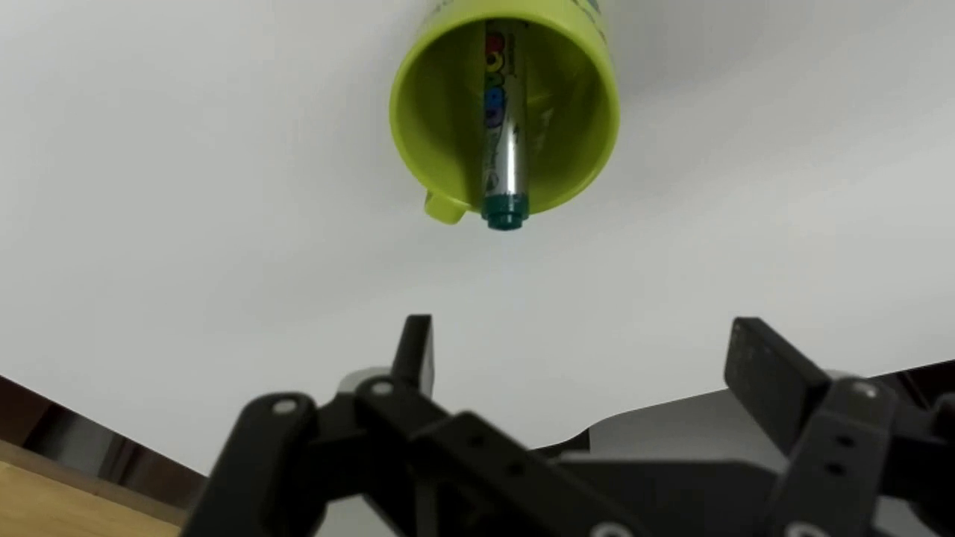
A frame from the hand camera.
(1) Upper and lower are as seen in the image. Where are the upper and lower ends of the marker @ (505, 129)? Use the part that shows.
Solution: (504, 19) and (505, 230)
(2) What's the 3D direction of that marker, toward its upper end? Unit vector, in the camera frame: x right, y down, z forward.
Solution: (0.00, -0.99, 0.17)
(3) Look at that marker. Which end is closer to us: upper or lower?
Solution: Lower
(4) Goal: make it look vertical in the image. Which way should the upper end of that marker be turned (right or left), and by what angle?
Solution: 0 deg
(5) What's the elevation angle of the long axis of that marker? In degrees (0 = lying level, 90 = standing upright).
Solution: 55 deg
